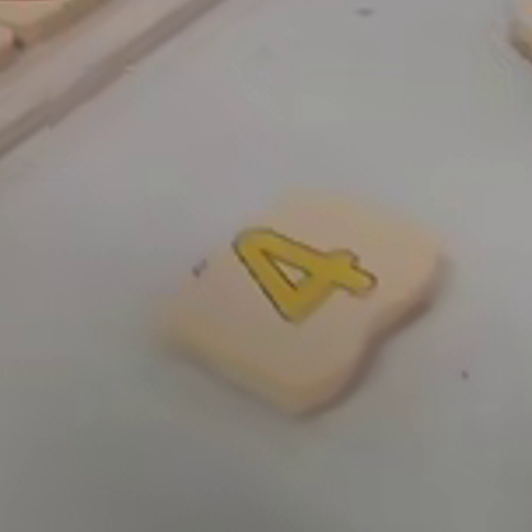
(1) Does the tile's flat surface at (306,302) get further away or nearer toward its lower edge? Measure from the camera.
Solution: nearer
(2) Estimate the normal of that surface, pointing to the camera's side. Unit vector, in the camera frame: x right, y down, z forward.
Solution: [0.01, -0.74, -0.68]
